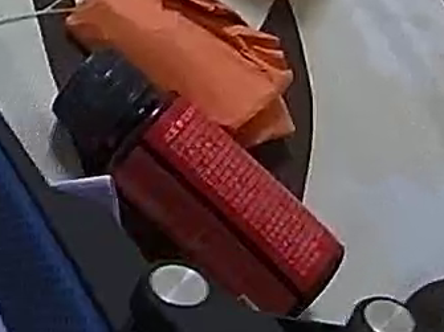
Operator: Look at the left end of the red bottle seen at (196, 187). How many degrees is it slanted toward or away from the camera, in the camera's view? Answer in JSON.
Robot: {"direction": "away", "degrees": 2}
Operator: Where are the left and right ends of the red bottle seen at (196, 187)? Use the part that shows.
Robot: (70, 78) and (317, 296)
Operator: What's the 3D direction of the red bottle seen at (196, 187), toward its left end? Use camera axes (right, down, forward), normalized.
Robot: [-0.77, -0.63, 0.03]
